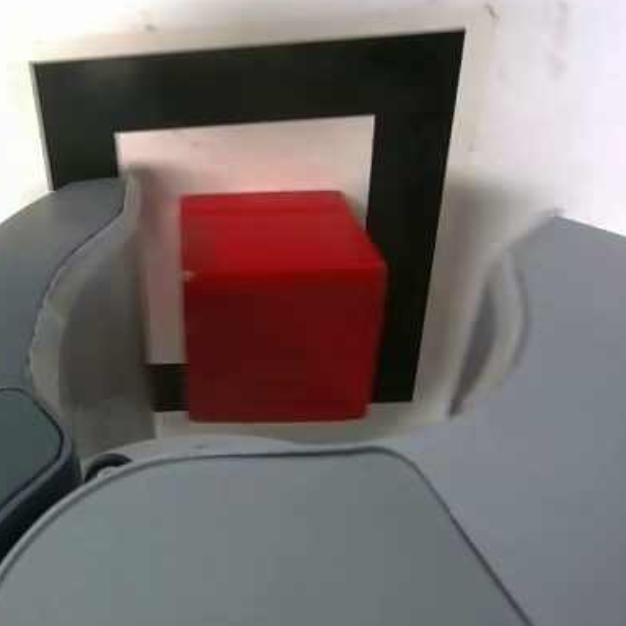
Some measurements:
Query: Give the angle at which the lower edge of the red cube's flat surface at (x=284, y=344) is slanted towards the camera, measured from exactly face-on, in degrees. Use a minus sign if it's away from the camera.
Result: -34
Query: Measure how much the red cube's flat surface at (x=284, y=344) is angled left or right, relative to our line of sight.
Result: right by 8 degrees
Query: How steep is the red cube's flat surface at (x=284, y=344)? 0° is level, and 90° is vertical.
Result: 3 degrees
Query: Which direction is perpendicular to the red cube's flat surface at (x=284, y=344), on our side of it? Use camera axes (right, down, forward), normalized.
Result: (0.16, 0.52, -0.84)
